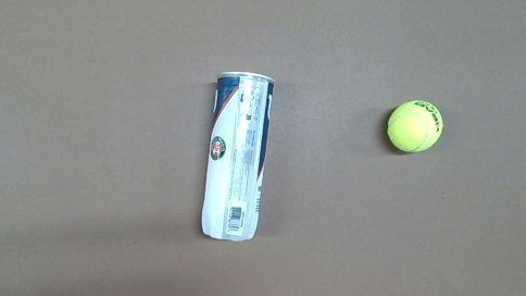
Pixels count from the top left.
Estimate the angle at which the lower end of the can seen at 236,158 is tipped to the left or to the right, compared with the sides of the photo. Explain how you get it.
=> Ends: lower 226,239; upper 246,72
Result: 7 degrees left.
